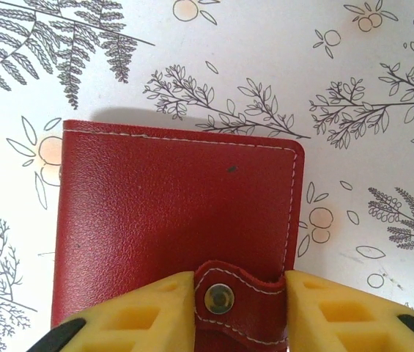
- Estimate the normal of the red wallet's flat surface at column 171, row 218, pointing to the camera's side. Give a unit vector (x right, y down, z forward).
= [-0.03, 0.08, -1.00]
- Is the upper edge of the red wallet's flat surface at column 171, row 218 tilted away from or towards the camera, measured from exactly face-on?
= Towards
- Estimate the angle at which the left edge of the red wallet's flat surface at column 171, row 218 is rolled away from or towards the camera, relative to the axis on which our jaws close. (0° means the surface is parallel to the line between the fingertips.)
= 4 degrees towards
